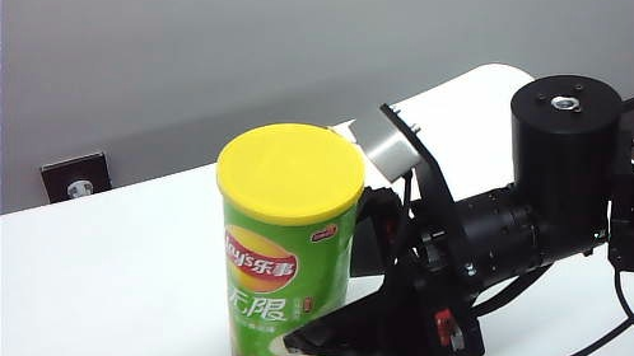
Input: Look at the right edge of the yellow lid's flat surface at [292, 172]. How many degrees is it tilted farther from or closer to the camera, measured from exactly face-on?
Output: 2 deg farther.
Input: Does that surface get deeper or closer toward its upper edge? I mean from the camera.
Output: Deeper.
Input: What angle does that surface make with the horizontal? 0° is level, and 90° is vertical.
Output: 1 deg.
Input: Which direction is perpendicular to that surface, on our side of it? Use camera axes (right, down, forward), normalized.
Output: [0.05, -0.69, -0.72]
